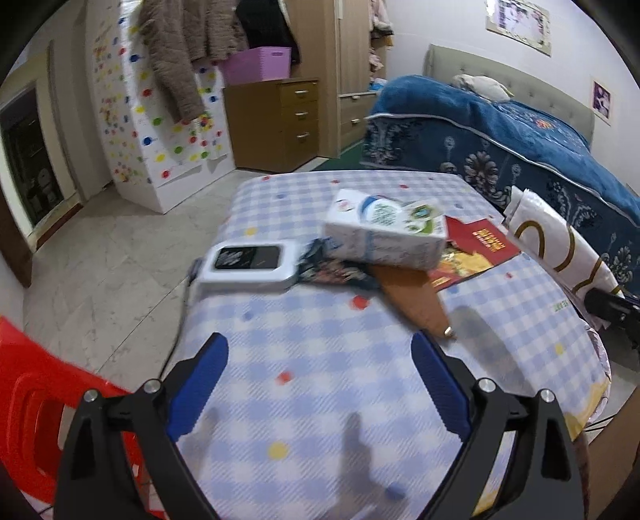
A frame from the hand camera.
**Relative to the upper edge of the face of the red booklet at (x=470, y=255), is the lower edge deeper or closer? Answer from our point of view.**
closer

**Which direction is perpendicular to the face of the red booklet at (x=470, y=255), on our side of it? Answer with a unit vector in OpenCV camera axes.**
x=0.05, y=-0.71, z=-0.71

